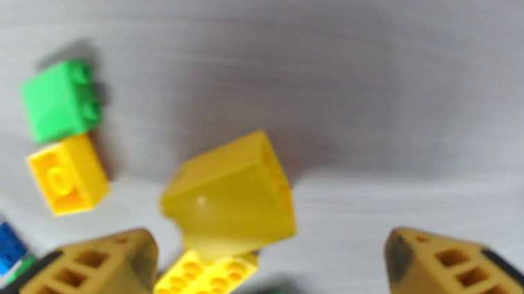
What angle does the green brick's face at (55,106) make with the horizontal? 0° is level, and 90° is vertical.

0 degrees

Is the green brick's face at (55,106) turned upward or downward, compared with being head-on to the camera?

Down

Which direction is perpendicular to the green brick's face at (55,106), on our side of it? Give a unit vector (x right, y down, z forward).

[-0.03, 0.35, -0.94]

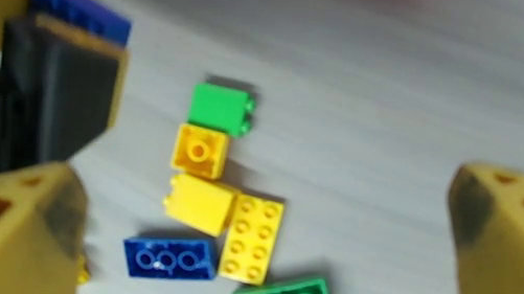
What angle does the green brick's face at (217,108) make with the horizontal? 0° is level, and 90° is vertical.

1 degree

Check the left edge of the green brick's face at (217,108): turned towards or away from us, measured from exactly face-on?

Away

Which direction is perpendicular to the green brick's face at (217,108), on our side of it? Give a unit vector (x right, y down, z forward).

[-0.14, -0.02, -0.99]

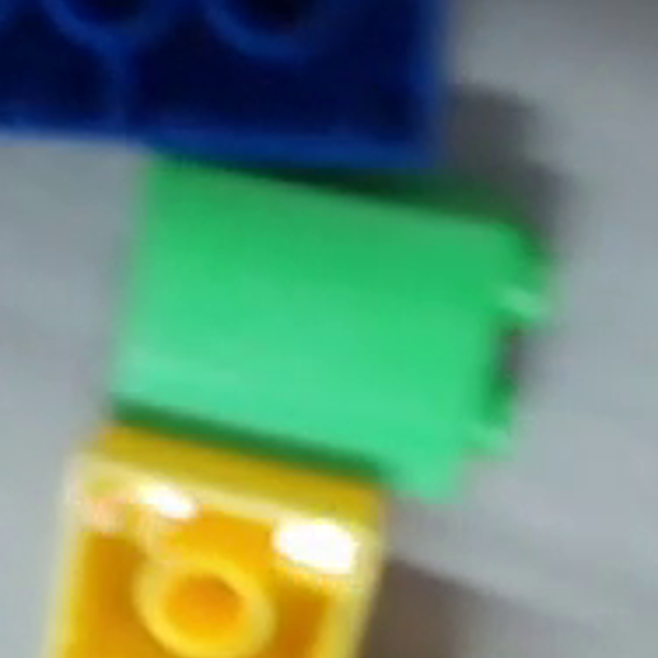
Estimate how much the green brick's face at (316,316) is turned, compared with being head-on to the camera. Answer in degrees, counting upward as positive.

-21

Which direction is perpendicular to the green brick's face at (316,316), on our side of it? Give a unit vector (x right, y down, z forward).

[-0.12, 0.37, -0.92]

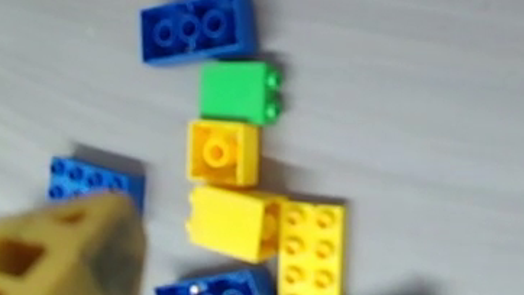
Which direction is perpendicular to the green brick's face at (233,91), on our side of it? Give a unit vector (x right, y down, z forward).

[-0.43, 0.00, -0.90]

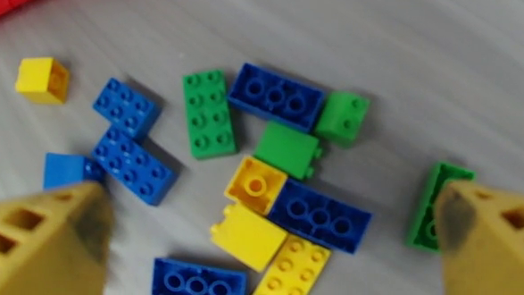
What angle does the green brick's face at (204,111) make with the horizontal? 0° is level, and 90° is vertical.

1 degree

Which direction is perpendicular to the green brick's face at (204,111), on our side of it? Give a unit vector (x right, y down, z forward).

[-0.08, -0.22, -0.97]

